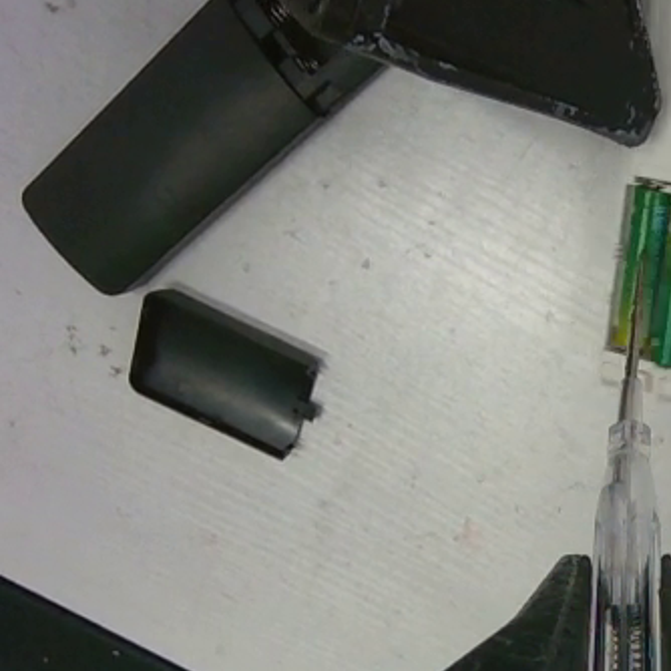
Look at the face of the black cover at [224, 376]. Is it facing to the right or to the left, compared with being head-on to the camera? to the left
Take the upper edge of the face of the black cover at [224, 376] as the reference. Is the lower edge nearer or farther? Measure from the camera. farther
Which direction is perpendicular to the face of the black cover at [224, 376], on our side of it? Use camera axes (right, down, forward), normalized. [-0.43, 0.31, -0.85]
